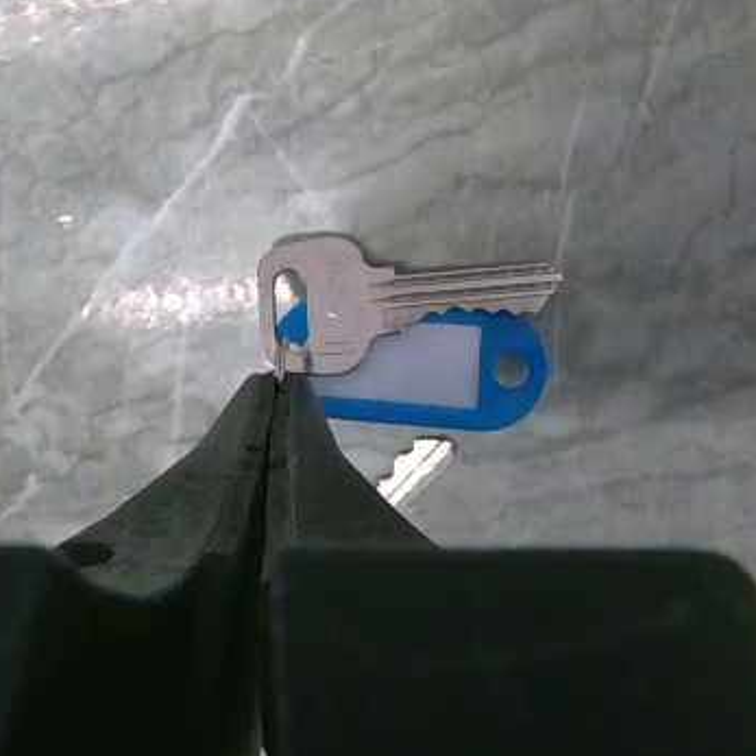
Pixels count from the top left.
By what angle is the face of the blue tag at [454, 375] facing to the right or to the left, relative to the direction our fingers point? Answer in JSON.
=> {"direction": "left", "degrees": 11}
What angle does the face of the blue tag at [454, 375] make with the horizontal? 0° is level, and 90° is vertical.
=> 6°.
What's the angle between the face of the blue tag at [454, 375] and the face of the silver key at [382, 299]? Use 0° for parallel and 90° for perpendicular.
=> 8°.
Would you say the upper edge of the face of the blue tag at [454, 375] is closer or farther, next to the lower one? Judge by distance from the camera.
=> Closer.
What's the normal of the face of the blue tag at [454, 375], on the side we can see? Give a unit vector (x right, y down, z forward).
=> x=-0.10, y=0.43, z=-0.90
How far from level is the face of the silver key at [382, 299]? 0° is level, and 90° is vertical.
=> 11°.
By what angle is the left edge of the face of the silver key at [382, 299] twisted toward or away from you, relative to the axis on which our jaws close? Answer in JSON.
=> {"direction": "away", "degrees": 12}
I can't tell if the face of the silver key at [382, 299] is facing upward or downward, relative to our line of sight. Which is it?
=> Down.
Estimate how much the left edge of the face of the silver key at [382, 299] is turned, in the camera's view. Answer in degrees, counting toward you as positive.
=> -7
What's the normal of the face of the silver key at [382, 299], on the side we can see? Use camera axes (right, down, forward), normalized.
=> x=-0.13, y=0.30, z=-0.94
